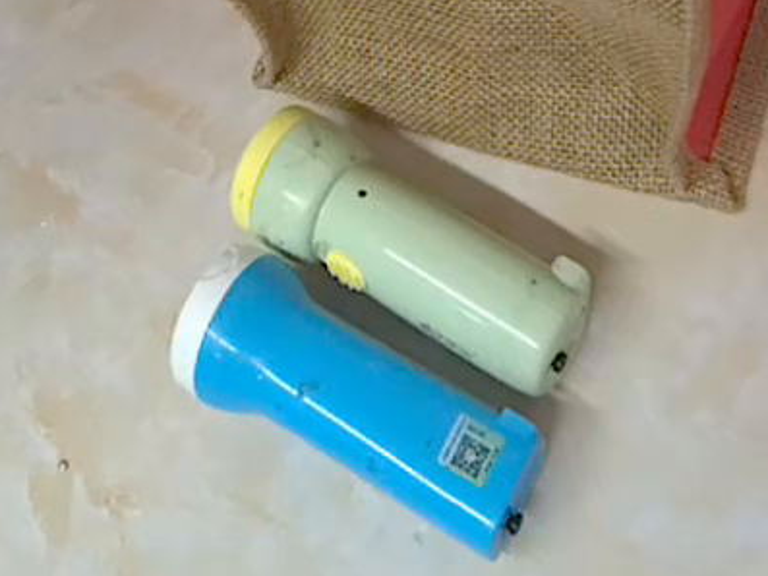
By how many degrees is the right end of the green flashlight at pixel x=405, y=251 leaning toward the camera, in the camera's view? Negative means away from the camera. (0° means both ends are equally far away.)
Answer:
19
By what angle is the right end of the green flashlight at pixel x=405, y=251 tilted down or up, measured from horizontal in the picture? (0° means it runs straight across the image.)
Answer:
down by 32 degrees
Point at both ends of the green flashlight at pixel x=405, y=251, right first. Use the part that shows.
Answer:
x=569, y=355 and x=246, y=150
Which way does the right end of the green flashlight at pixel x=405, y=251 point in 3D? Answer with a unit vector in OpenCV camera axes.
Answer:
[0.82, 0.48, -0.32]
